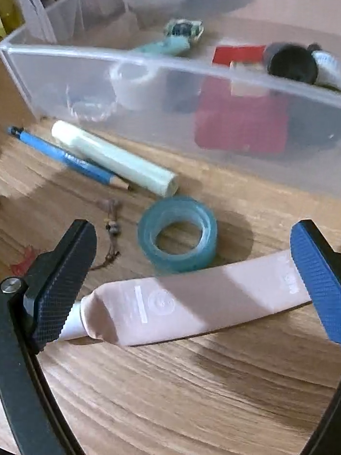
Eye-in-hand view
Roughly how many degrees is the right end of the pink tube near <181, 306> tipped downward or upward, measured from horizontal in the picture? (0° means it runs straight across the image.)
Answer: 10° up
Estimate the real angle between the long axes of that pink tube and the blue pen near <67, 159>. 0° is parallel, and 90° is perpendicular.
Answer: 39°
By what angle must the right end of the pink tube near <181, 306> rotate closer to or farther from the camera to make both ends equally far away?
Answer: Turn it 2° farther from the camera
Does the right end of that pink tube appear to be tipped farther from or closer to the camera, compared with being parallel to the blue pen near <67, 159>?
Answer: Farther
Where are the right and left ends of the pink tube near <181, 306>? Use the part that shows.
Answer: <303, 275> and <56, 319>
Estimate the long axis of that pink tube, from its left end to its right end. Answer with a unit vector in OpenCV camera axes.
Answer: (0.98, -0.18, -0.02)
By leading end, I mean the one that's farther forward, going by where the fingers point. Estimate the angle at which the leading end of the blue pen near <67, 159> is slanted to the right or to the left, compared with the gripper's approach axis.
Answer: 63° left
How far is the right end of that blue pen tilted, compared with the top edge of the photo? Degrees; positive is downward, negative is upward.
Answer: 27
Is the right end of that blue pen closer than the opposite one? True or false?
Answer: True
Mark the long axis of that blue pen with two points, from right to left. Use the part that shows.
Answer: <128, 188> and <8, 128>
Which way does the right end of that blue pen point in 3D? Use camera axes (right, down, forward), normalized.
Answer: (0.85, 0.39, -0.34)
